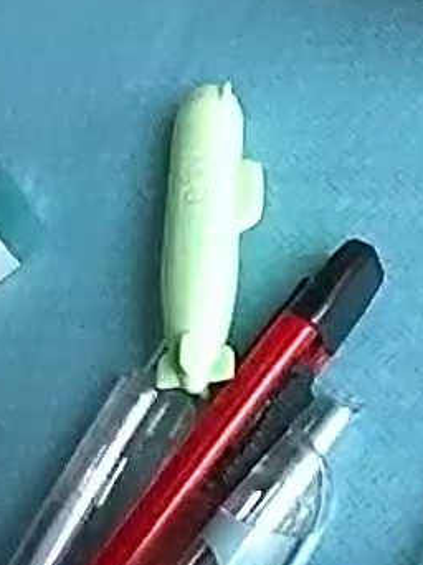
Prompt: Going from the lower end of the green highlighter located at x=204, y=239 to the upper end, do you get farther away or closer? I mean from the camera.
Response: farther away

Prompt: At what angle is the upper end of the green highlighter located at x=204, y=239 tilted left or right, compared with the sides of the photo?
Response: 5° right

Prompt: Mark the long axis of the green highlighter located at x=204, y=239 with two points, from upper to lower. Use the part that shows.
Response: x=220, y=84 and x=192, y=395

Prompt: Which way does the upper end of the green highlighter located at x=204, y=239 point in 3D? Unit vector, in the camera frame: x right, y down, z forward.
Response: [0.06, -0.85, 0.52]

